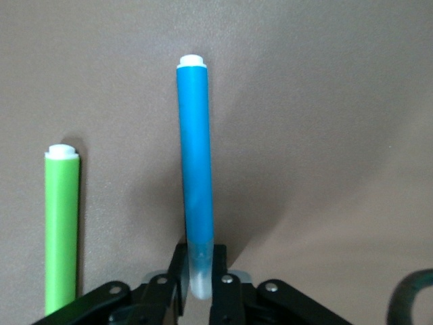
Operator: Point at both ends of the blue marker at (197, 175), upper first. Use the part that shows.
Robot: (192, 54) and (203, 299)
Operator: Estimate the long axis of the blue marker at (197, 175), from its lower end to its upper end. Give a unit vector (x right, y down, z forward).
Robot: [-0.03, -0.98, -0.20]
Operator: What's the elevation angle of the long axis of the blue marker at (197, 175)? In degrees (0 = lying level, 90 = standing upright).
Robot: 2°
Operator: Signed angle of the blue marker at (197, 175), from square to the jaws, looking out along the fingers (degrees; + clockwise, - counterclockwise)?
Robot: -1
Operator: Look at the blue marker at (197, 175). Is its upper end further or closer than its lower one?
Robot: Closer
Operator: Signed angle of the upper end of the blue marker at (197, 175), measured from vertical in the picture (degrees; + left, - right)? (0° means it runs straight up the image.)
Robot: 3
